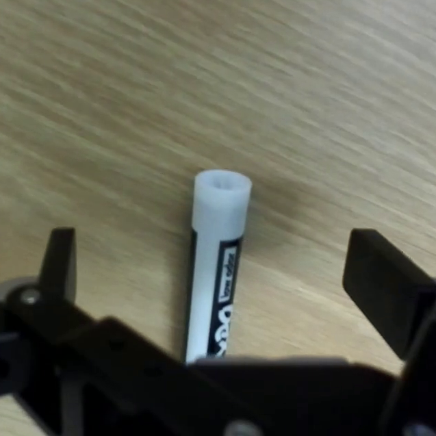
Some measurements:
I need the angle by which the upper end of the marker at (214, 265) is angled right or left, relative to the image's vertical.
Right by 6 deg
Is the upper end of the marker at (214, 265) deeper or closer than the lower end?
Closer
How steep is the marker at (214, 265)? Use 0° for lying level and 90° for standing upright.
2 deg
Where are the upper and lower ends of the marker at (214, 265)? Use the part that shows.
(224, 170) and (204, 366)
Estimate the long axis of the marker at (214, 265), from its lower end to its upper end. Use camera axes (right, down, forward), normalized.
x=0.10, y=-0.91, z=-0.40
